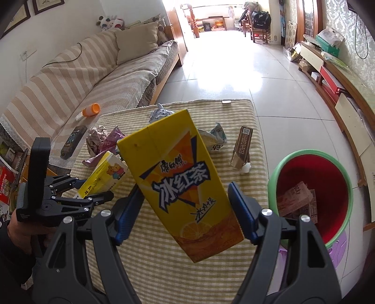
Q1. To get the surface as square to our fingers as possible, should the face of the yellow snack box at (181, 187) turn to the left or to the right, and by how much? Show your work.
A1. Normal (right, down, forward): x=0.12, y=0.09, z=-0.99
Fingers: x=-0.01, y=-0.29, z=0.96
Result: Turn it left by 6°

